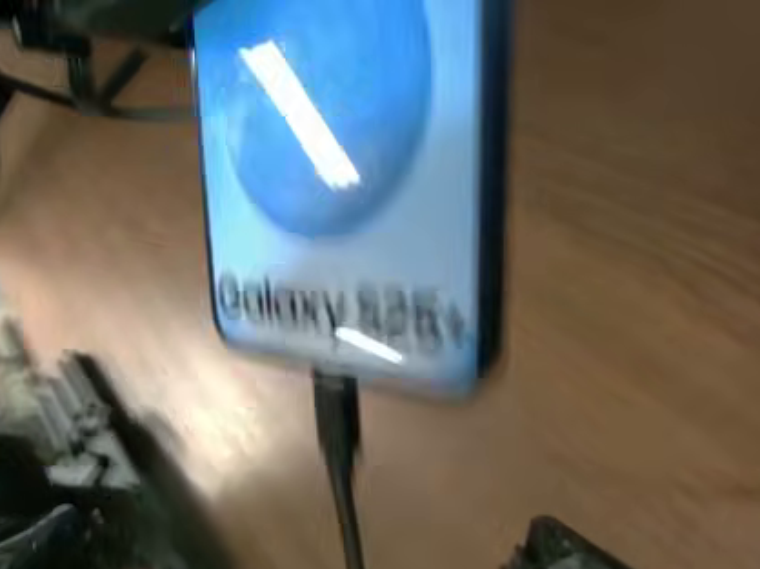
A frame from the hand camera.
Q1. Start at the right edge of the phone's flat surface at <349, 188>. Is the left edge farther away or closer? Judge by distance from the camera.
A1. farther away

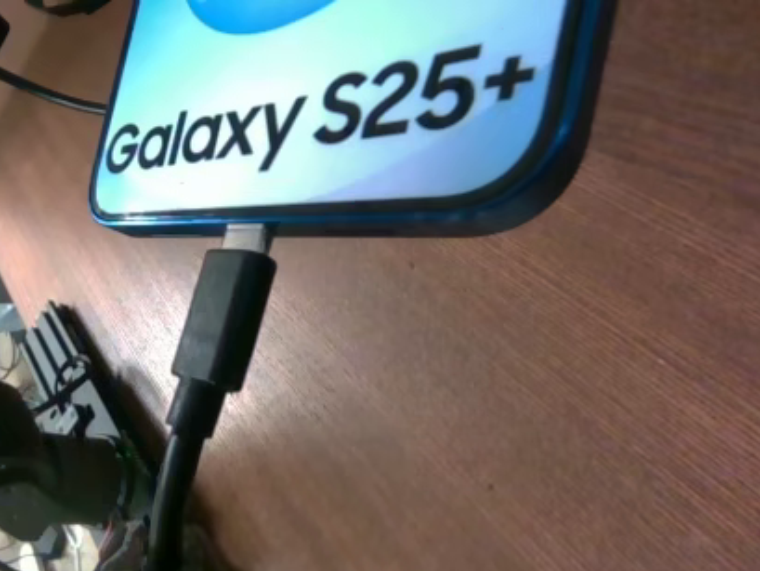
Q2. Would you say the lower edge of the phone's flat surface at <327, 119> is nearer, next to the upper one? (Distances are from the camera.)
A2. yes

